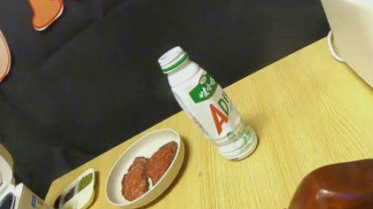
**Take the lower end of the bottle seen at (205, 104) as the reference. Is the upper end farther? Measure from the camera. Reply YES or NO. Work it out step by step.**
Ends: upper (167, 50); lower (247, 156)
Axis, lower to upper (right, down, forward): [-0.55, -0.79, -0.28]
Result: NO

